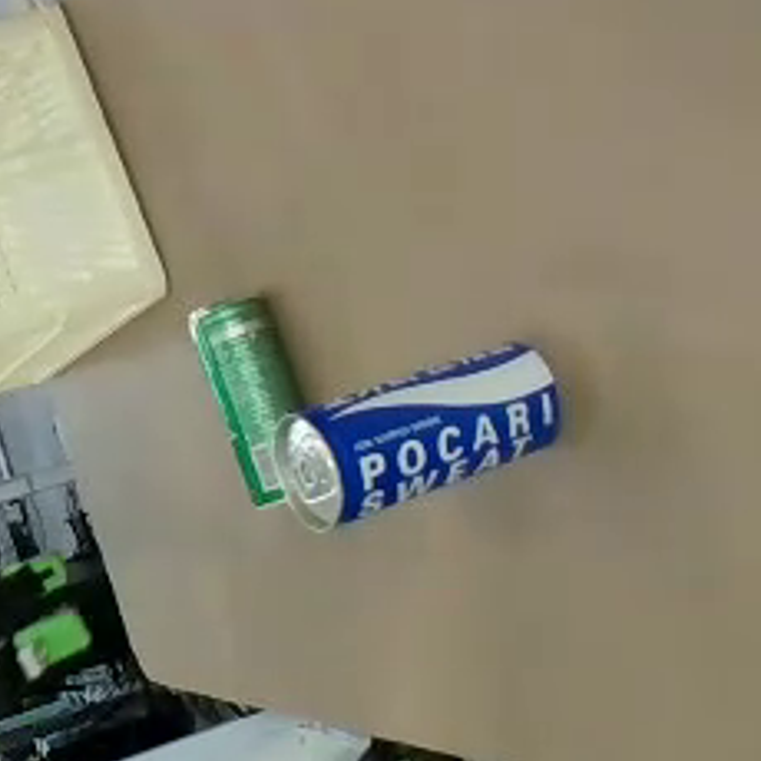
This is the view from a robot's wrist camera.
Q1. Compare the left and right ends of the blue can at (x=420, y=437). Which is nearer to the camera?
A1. left

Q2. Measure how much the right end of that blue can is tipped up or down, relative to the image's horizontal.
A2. up by 21°

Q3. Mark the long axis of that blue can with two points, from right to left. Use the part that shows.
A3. (x=556, y=385) and (x=283, y=488)

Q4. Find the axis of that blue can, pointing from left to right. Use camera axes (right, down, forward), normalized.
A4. [0.82, -0.29, 0.49]

